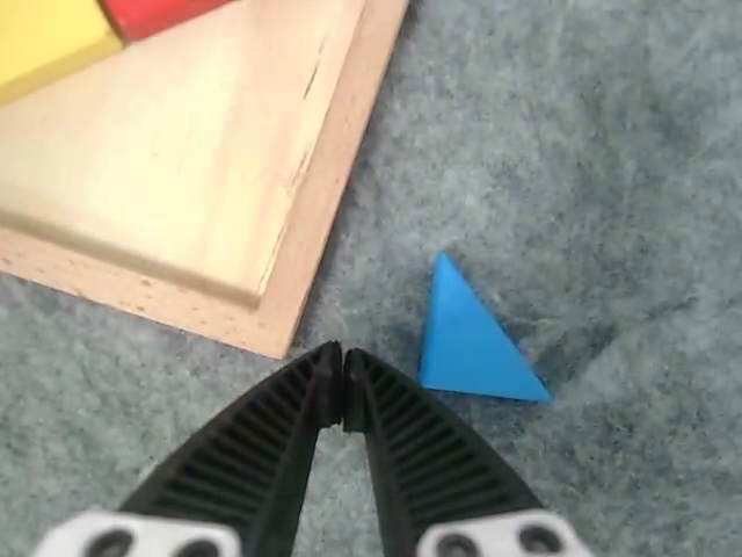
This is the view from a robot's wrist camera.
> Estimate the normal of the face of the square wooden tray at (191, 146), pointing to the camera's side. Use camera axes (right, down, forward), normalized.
[0.07, 0.02, -1.00]
